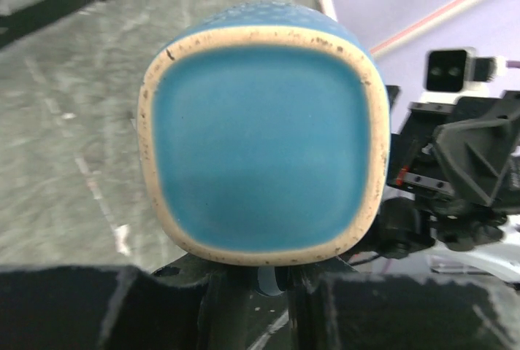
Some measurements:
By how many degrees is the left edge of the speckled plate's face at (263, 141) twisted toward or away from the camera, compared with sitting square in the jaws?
away by 1 degree
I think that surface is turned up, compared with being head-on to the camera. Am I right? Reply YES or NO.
NO
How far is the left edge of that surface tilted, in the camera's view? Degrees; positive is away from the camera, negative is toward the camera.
5
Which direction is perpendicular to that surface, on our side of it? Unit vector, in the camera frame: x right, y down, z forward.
[-0.10, 0.30, -0.95]
